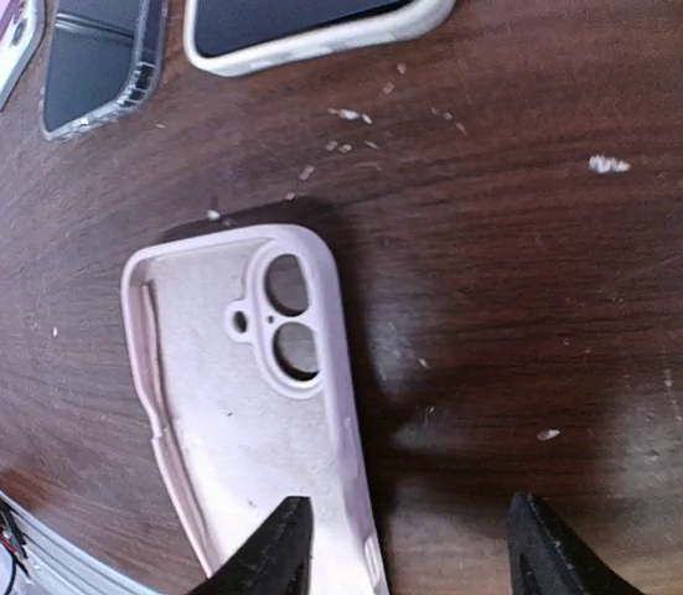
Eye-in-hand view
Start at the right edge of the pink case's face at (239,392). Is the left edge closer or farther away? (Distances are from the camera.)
farther away
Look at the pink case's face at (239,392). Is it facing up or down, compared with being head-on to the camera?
down
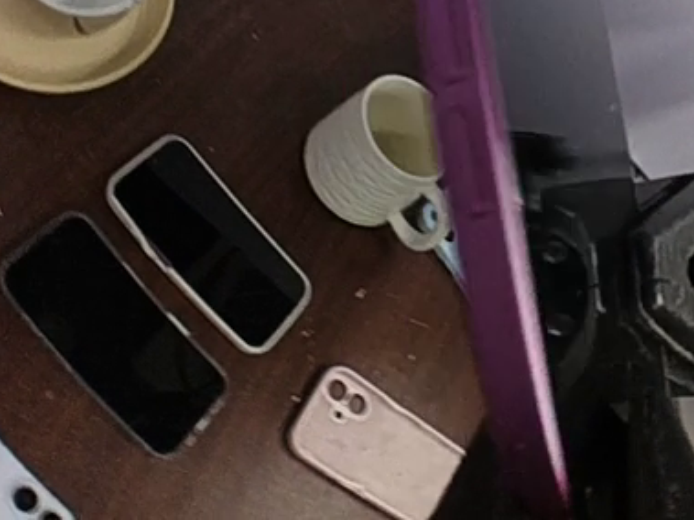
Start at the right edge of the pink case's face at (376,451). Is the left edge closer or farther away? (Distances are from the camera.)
closer
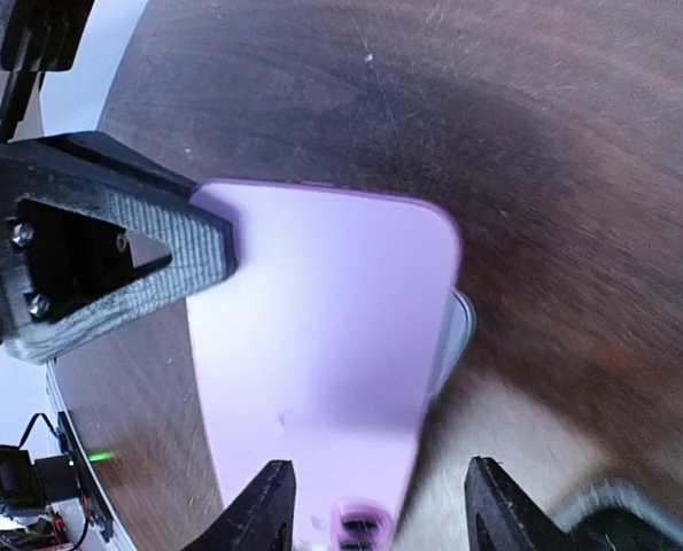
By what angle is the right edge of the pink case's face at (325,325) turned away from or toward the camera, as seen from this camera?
14° toward
